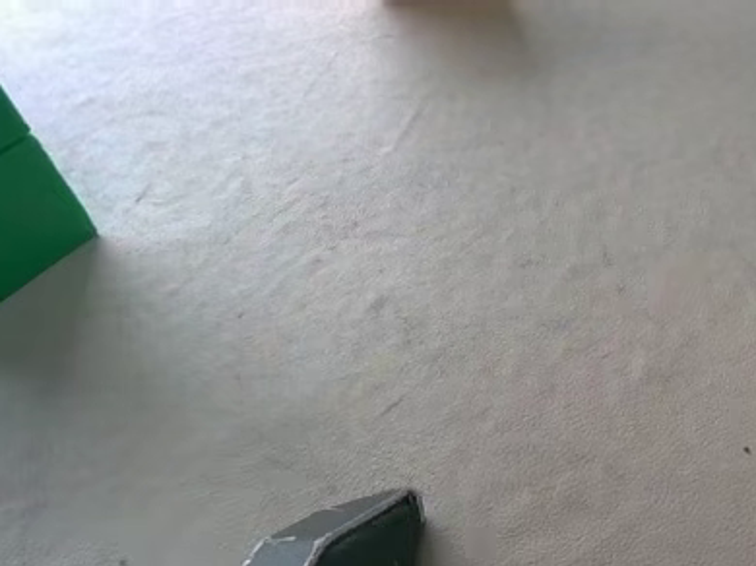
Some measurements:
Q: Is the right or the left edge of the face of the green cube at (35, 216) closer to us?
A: Left.
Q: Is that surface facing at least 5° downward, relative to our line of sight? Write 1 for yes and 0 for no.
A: 1
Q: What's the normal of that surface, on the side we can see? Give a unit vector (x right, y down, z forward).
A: (0.74, 0.38, -0.56)
